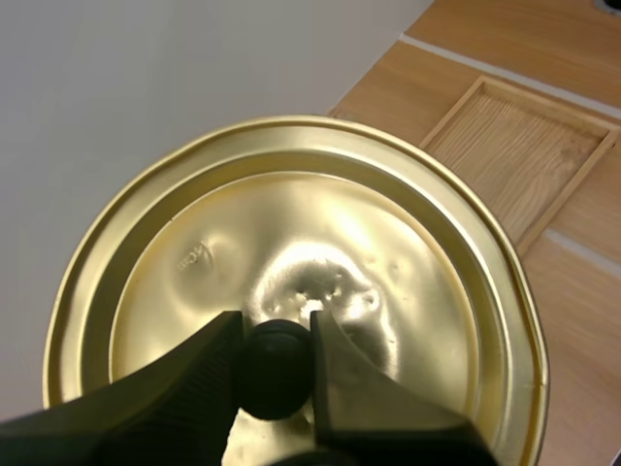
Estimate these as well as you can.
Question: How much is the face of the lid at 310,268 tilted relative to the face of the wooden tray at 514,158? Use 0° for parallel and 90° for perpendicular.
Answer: 22°

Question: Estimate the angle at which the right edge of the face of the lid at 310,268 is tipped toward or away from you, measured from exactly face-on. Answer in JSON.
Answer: {"direction": "toward", "degrees": 6}

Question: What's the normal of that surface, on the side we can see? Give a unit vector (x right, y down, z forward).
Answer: [-0.11, -0.10, -0.99]

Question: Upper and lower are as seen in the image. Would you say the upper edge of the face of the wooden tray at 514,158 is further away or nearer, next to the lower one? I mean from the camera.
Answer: further away

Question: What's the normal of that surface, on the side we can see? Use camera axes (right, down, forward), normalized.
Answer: [-0.30, -0.40, -0.87]

